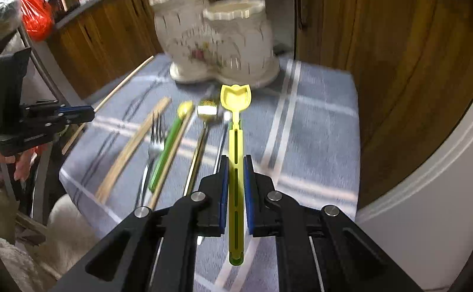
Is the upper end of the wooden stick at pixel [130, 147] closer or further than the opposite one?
further
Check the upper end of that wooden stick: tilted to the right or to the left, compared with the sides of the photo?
to the right
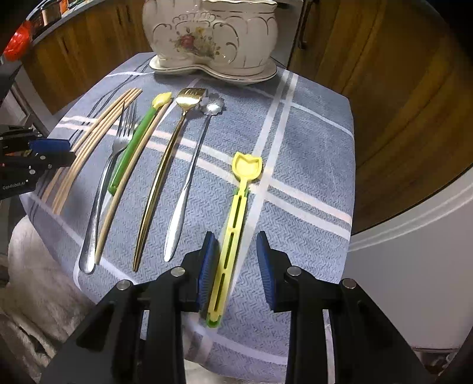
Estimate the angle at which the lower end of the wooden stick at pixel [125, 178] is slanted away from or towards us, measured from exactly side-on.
22 degrees towards us
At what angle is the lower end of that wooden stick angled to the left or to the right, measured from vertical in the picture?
24 degrees to the left
